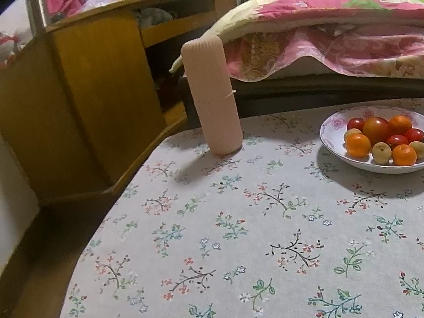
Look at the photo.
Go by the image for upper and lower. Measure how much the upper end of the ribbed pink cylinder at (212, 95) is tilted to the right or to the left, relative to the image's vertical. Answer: 16° to the left
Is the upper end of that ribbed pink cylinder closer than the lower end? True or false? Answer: true
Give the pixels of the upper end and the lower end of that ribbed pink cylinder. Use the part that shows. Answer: (196, 38) and (230, 153)
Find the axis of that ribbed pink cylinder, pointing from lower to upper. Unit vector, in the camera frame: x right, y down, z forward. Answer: [-0.32, -0.81, -0.49]
